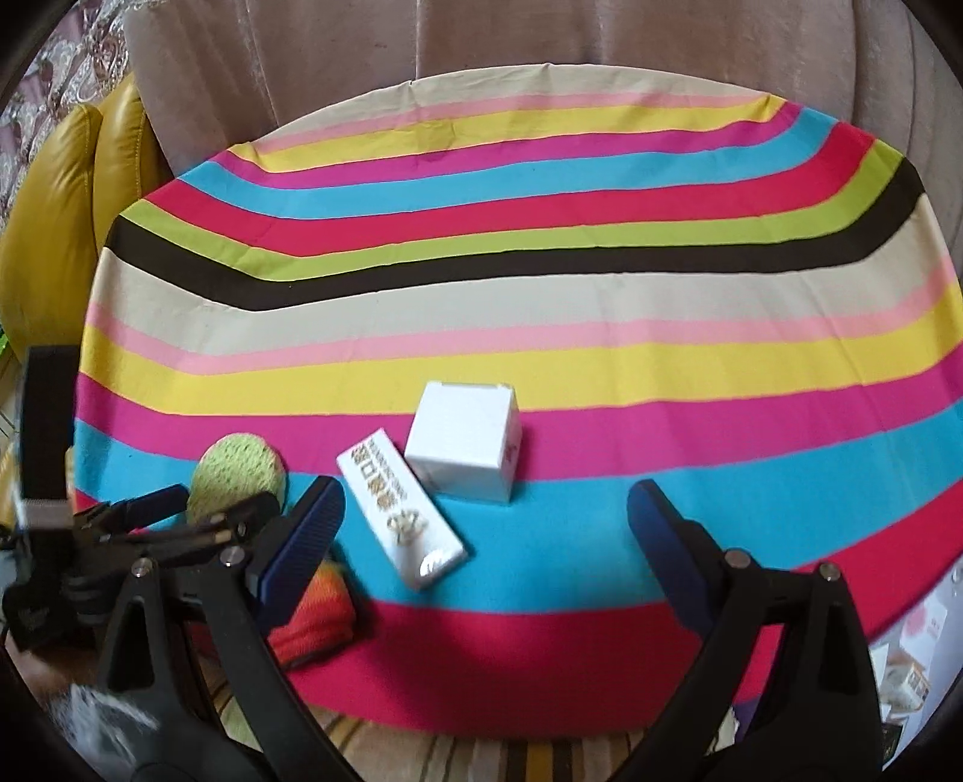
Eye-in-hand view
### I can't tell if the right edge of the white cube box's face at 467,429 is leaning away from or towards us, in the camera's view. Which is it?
towards

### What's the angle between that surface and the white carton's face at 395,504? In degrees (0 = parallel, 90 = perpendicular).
4°

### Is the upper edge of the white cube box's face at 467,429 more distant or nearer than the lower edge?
more distant

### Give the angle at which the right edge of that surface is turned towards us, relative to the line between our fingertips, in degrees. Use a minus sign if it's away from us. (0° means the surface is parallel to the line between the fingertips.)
9

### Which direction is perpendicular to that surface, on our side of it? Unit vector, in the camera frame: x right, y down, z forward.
[-0.16, -0.54, -0.82]

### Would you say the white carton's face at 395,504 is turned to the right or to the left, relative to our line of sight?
left

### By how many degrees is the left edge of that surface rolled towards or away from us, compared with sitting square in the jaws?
10° away

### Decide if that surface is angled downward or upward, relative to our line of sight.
up

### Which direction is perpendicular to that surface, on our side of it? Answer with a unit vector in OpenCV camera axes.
[-0.18, -0.59, -0.79]

